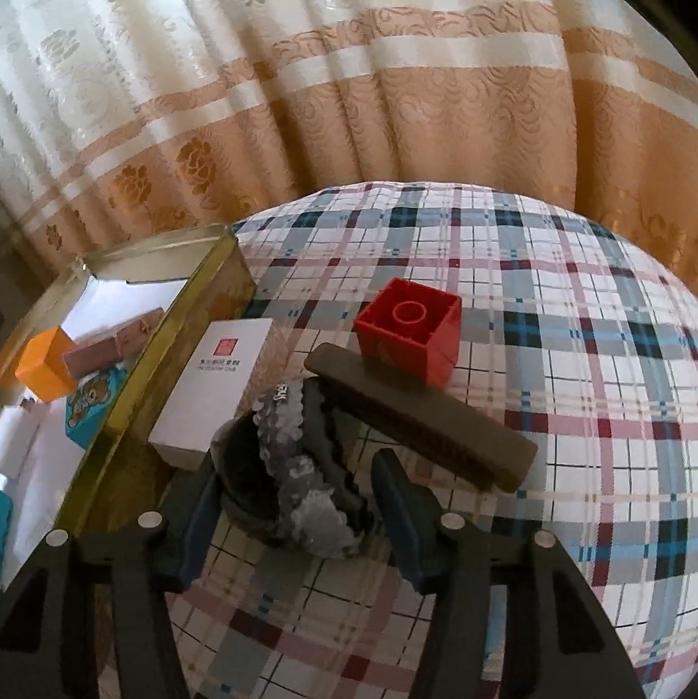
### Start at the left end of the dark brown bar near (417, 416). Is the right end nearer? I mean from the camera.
Yes

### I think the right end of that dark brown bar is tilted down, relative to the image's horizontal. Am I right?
Yes

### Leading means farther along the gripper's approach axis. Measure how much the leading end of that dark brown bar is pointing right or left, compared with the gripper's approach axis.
46° left

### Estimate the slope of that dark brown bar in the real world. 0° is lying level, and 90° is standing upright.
2°

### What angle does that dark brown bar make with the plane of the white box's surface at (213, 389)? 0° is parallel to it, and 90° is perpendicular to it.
1°

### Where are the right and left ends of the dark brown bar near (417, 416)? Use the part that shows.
(525, 477) and (307, 356)

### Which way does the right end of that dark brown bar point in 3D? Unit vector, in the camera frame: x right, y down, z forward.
[0.79, 0.37, -0.49]

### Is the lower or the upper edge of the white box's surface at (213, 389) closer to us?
The lower edge

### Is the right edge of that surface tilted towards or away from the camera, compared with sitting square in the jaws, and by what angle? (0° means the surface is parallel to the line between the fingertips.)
17° towards the camera

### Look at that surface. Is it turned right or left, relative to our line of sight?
Left

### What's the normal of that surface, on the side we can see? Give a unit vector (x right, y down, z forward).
[-0.18, -0.65, -0.74]

